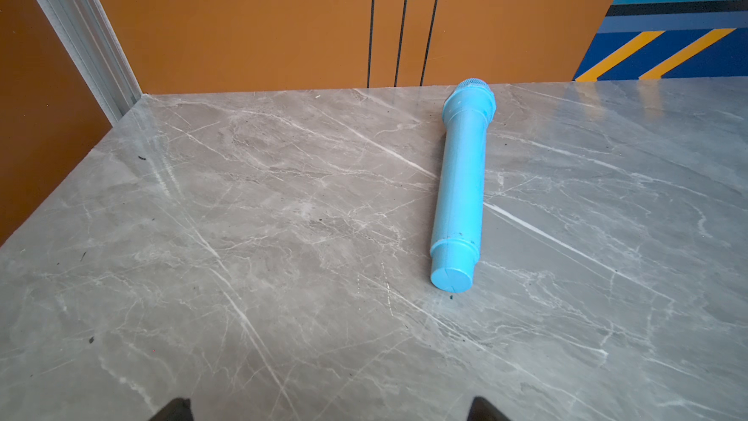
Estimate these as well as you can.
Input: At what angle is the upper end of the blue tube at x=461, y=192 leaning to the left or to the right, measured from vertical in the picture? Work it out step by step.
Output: Ends: upper x=470, y=78; lower x=452, y=292
Result: to the right by 5 deg
